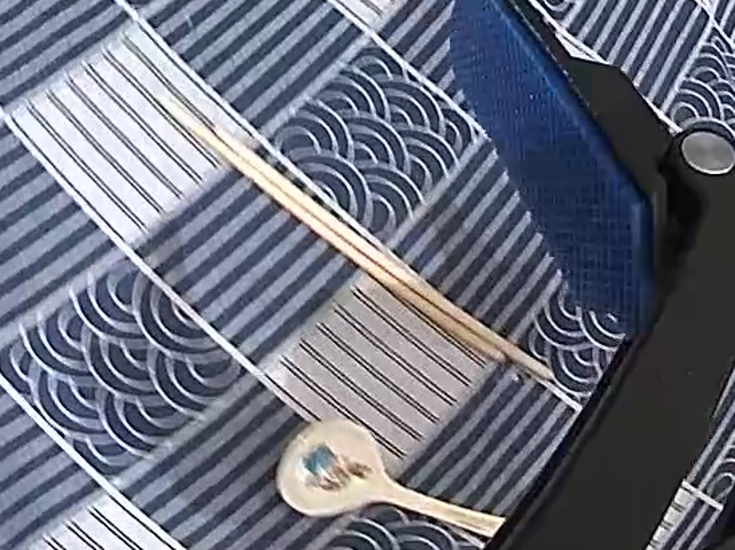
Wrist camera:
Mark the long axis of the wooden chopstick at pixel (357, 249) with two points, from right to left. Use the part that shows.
(550, 385) and (169, 96)
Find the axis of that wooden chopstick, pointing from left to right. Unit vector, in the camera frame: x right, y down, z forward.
[0.75, 0.62, 0.21]
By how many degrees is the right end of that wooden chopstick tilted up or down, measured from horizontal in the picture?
Down by 37 degrees.
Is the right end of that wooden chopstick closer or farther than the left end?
Farther.
